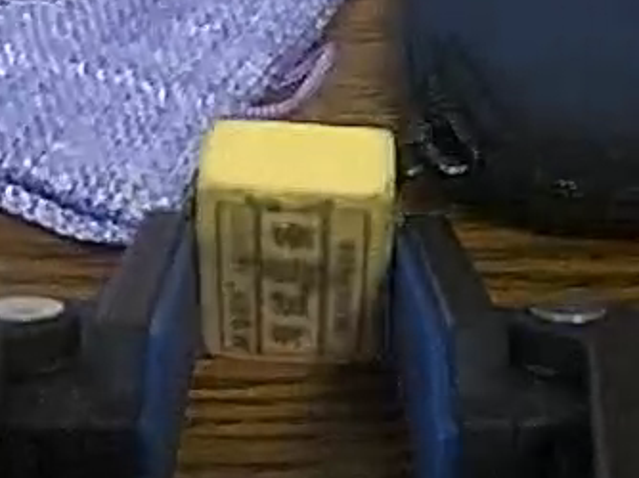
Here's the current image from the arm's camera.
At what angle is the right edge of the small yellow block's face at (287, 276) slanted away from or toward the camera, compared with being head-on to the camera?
toward the camera by 5 degrees

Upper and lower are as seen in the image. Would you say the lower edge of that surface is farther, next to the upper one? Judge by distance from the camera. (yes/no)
yes

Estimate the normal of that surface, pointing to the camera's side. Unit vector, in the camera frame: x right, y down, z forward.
(-0.04, 0.70, -0.71)

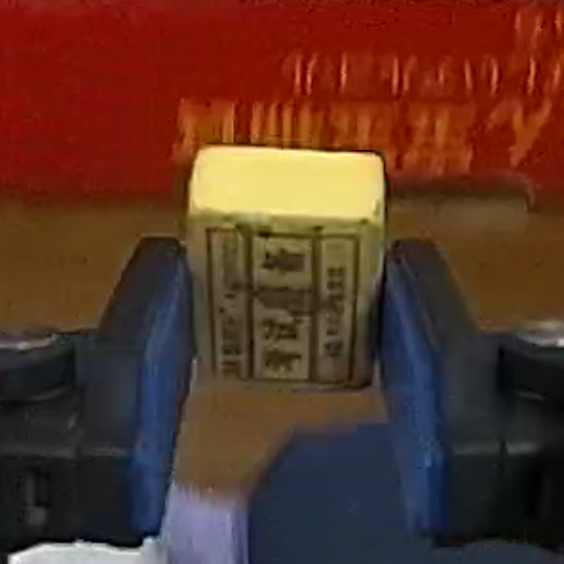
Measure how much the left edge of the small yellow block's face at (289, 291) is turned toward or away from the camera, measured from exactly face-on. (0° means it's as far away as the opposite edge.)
away from the camera by 5 degrees

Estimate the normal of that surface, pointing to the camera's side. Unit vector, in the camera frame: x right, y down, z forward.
(-0.08, 0.54, -0.84)

